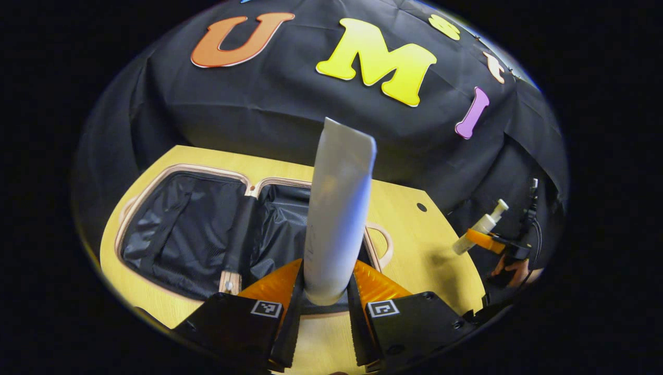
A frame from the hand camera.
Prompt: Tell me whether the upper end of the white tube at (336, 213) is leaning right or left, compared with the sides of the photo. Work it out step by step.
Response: Ends: upper (351, 120); lower (319, 305)
Result: Right.

